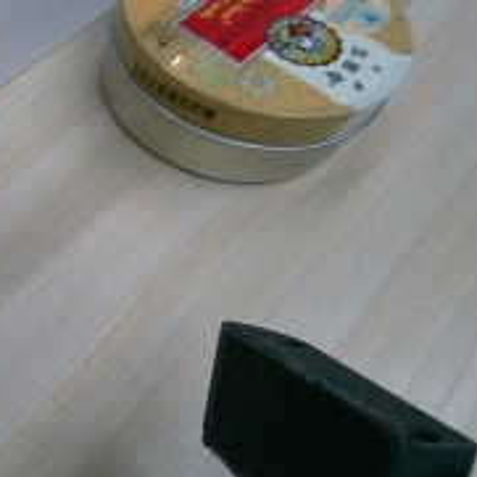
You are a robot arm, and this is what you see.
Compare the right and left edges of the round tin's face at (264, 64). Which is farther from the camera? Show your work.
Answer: Normal (right, down, forward): x=0.42, y=-0.54, z=-0.73
Result: Right
